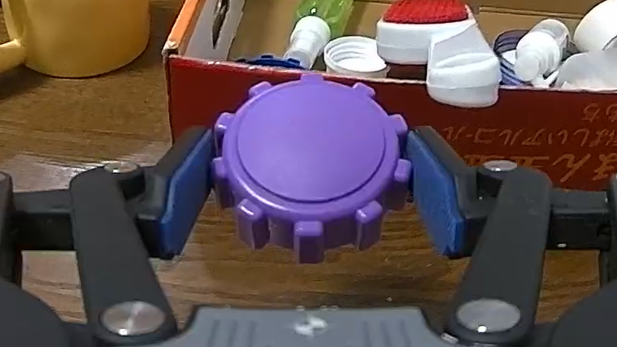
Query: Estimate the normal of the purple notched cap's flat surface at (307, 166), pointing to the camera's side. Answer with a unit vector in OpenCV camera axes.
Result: (0.00, -0.52, -0.85)
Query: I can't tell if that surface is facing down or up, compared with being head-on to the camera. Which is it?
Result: Up
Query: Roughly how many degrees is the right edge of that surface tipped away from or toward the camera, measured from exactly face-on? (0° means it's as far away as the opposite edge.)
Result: 0 degrees
